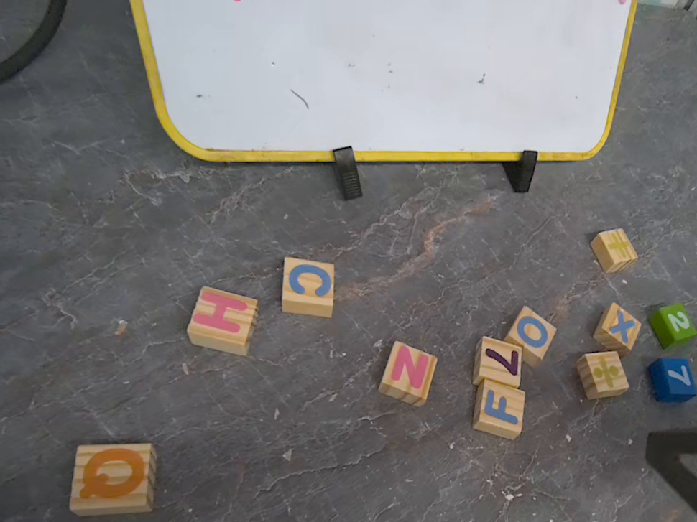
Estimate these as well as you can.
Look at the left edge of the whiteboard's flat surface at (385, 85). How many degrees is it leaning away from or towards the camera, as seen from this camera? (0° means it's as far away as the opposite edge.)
22 deg towards
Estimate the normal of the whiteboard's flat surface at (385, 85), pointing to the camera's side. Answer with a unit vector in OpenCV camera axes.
x=0.31, y=0.30, z=-0.90
